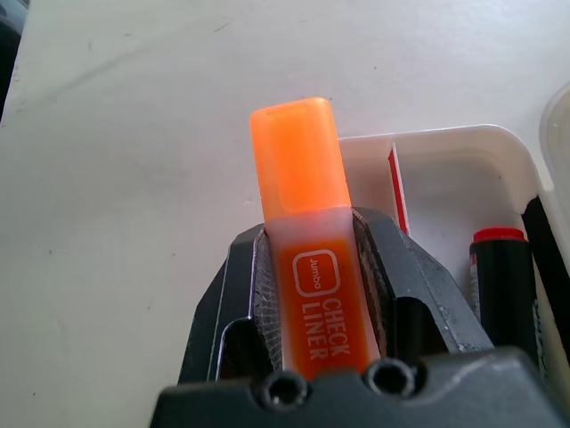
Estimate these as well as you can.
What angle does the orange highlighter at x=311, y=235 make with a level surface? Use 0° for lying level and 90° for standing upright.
15°

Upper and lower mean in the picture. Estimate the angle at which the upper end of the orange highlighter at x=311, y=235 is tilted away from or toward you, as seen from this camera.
7° away from me

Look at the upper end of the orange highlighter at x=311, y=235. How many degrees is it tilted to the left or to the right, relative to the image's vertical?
10° to the left

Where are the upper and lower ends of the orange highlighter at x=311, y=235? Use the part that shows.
x=287, y=102 and x=335, y=375

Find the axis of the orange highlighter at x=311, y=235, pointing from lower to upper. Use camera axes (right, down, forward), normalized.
[-0.16, -0.97, 0.18]

